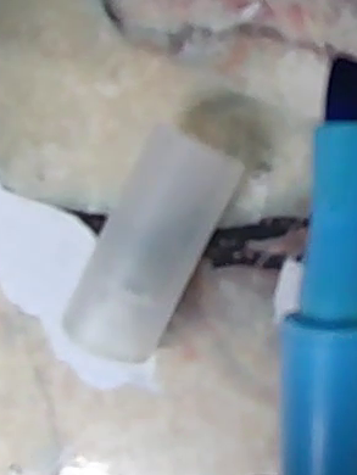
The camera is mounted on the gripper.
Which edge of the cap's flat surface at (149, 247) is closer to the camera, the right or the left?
The right edge.
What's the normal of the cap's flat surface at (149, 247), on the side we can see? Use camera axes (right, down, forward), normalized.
[-0.41, 0.01, -0.91]
